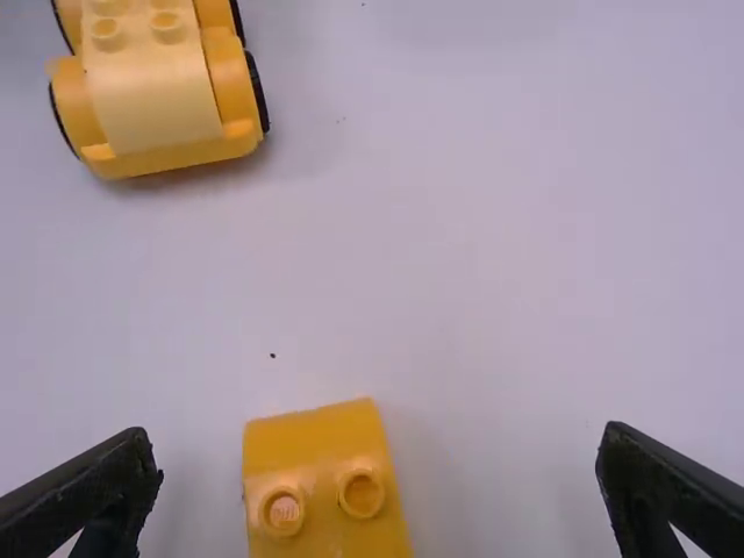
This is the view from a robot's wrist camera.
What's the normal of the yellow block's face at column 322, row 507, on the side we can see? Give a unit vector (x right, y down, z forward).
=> (0.04, -0.45, -0.89)
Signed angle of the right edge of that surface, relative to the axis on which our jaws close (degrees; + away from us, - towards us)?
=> 3
